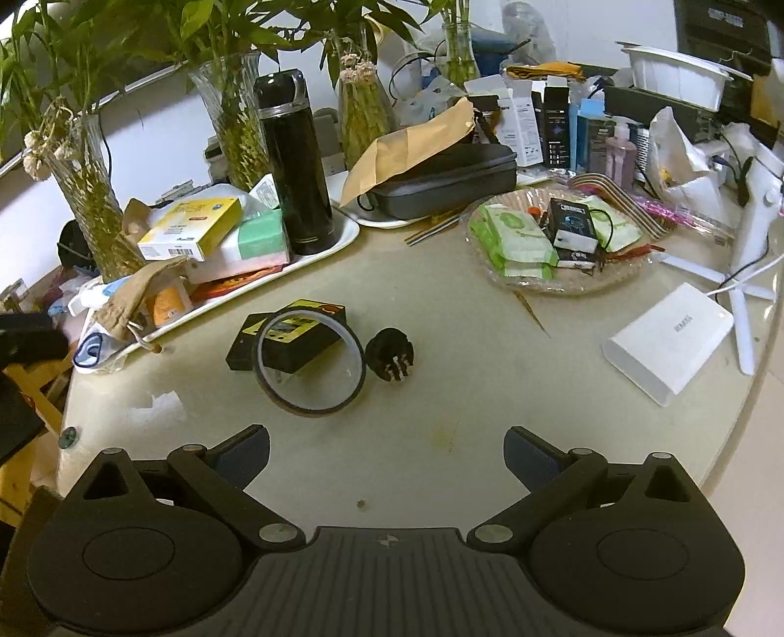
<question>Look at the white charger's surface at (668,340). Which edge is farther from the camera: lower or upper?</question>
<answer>the upper edge</answer>
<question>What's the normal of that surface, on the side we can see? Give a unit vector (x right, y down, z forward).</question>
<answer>x=-0.15, y=-0.76, z=-0.64</answer>
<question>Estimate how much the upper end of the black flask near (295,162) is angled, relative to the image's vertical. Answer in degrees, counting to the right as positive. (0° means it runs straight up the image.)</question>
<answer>-13</answer>
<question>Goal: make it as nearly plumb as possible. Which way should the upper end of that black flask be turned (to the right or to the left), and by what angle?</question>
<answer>turn it to the left by 1 deg</answer>
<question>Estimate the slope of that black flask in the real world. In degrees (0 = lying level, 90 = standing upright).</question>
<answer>89 deg</answer>
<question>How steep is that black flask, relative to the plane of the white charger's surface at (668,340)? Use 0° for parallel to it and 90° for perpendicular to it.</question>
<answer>88 deg</answer>
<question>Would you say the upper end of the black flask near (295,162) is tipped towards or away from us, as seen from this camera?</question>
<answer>towards us</answer>
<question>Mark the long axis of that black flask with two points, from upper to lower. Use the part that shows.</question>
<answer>(276,72) and (318,253)</answer>
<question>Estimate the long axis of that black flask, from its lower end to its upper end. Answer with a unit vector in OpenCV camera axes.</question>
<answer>x=-0.11, y=-0.77, z=-0.63</answer>
